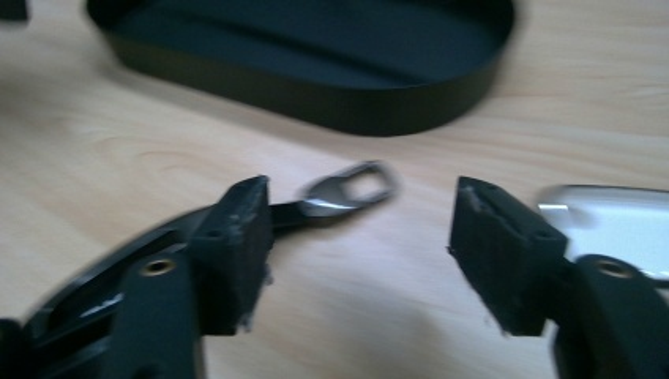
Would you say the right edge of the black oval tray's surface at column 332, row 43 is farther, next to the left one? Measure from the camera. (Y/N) N
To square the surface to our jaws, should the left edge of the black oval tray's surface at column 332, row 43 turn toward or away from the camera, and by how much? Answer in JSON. {"turn": "toward", "degrees": 5}
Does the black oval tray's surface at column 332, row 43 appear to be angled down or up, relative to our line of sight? up
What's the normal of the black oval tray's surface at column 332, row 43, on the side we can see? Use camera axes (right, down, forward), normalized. (-0.07, -0.57, -0.81)
